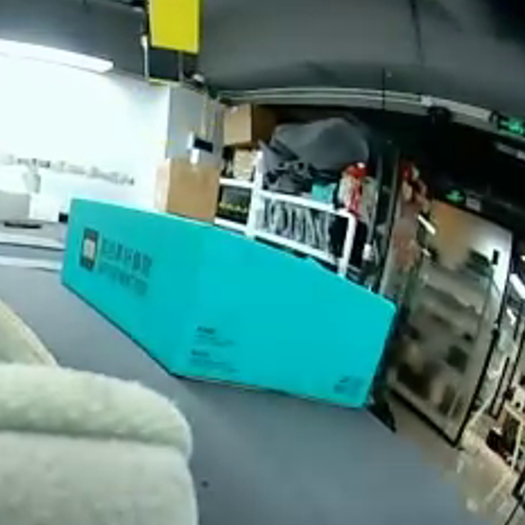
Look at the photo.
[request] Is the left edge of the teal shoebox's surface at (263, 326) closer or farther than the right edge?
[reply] closer
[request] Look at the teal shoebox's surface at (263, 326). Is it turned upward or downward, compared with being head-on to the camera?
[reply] down
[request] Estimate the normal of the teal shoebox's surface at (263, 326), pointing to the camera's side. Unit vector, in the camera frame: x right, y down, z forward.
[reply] x=0.61, y=0.21, z=-0.76
